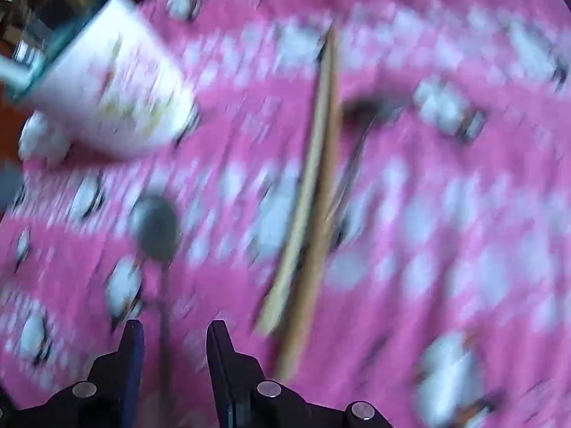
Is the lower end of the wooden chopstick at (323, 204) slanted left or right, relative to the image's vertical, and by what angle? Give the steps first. Ends: lower (281, 380); upper (332, 25)
Result: 8° left
